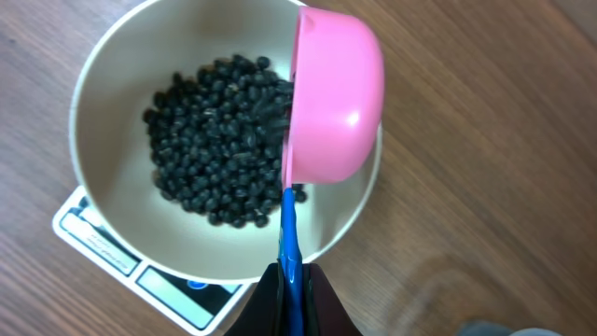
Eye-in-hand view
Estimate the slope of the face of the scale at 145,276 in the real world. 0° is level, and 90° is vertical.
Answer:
5 degrees.
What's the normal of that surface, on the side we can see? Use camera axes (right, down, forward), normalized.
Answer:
(0.09, 0.03, -1.00)
